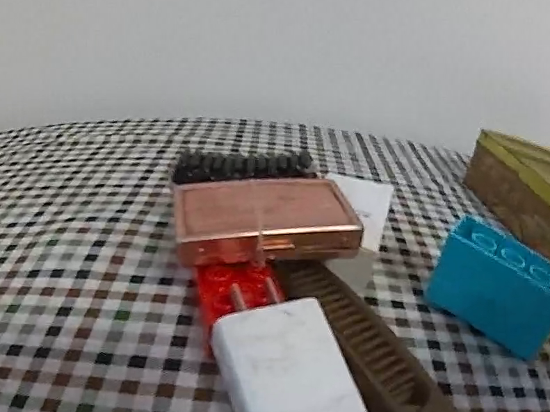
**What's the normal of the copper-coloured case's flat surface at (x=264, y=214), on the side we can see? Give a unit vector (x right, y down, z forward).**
(0.08, -0.83, -0.56)

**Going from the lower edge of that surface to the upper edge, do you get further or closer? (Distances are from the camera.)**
Further.

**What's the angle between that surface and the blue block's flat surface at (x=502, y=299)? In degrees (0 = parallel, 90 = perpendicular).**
83 deg.

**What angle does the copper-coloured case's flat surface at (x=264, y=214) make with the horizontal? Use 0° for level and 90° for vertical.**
6 deg.

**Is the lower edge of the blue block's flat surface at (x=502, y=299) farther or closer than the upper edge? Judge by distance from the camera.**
Farther.

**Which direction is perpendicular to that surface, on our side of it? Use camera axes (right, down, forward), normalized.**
(-0.56, 0.32, -0.76)

